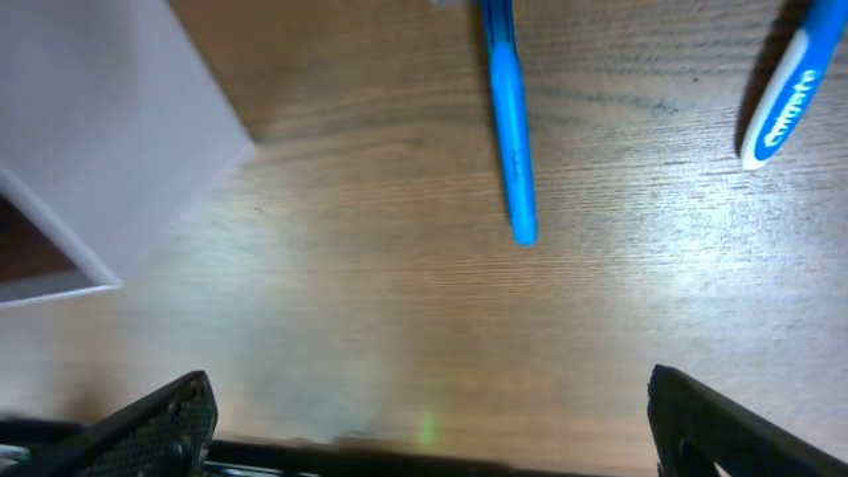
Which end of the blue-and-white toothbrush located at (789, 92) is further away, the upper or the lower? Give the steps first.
Ends: upper (836, 0); lower (752, 169)
Axis, lower to upper (right, down, forward): [-0.09, -0.75, -0.66]
Result: lower
